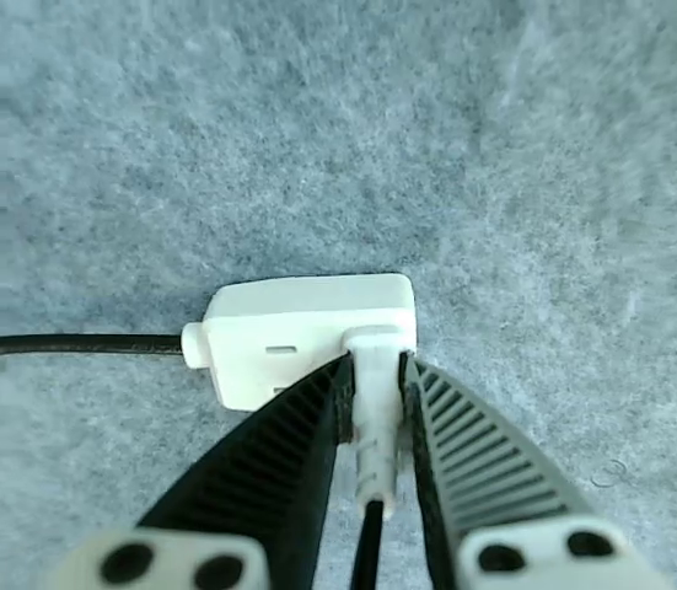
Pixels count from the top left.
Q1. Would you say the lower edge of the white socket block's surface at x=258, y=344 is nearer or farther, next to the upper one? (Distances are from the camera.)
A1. farther

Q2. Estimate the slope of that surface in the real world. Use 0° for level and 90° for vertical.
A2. 10°

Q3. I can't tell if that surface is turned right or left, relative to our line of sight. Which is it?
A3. left

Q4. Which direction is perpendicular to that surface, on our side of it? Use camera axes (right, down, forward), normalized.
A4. (-0.08, 0.57, -0.82)

